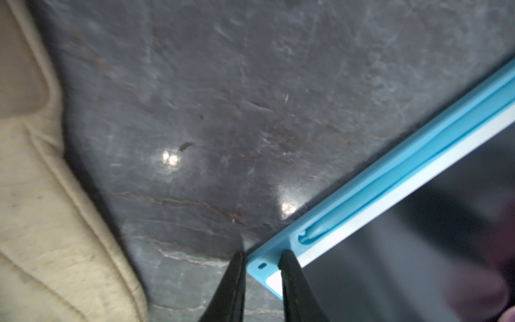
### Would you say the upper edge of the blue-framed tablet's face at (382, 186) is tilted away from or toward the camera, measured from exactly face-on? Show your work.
Normal (right, down, forward): [0.07, 0.34, -0.94]
Result: toward

